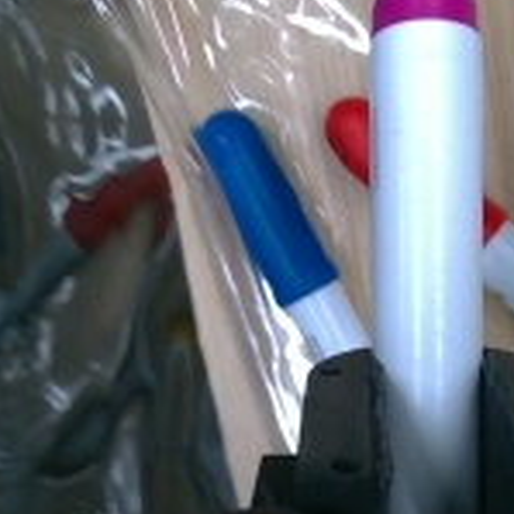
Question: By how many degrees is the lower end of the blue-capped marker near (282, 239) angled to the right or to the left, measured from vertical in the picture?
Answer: Right by 28 degrees.

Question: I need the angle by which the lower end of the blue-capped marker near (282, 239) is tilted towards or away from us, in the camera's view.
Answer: Towards by 7 degrees.

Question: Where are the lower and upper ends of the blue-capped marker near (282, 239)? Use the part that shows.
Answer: (345, 356) and (215, 115)

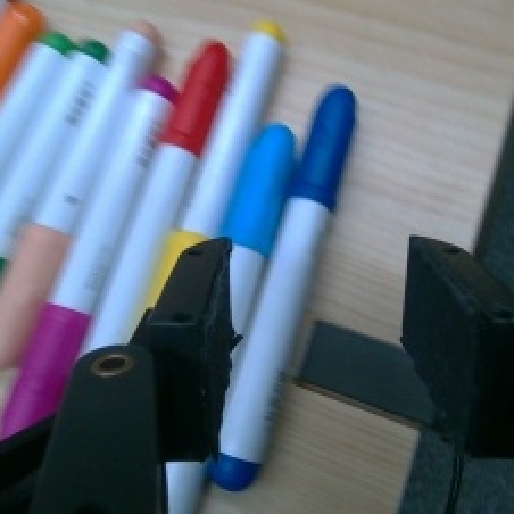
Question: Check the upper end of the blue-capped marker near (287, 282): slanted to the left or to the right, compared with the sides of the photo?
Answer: Right.

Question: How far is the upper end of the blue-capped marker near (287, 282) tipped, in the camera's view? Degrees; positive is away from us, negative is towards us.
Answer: 14

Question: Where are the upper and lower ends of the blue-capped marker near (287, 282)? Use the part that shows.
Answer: (345, 87) and (225, 488)

